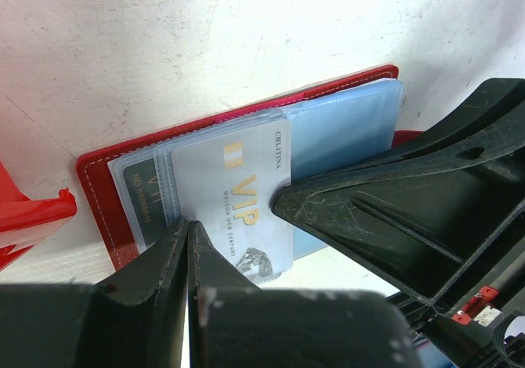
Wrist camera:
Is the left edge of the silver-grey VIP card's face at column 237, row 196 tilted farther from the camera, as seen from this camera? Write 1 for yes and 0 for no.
0
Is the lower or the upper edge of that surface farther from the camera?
lower
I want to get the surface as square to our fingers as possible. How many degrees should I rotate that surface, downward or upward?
turn it down by 19°
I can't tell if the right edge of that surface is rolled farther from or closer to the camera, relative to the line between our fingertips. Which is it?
farther
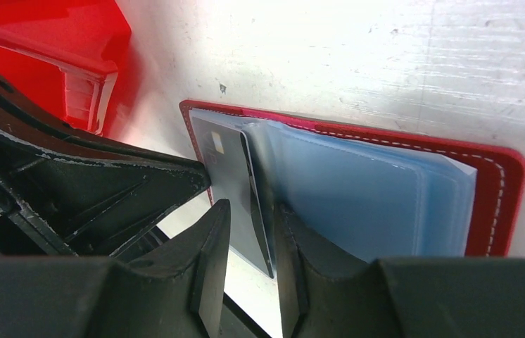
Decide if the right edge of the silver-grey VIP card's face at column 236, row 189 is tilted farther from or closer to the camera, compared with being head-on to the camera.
closer
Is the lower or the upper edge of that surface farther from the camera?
lower
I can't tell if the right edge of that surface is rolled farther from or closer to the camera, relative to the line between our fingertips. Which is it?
closer
